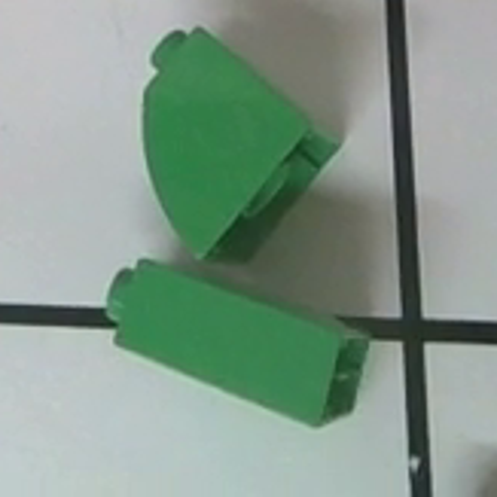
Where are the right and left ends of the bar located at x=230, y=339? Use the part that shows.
x=357, y=392 and x=109, y=289
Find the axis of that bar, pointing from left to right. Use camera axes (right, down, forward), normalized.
(0.91, 0.31, -0.26)
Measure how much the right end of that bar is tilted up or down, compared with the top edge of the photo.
Down by 23°.
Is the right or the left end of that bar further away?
The left end.
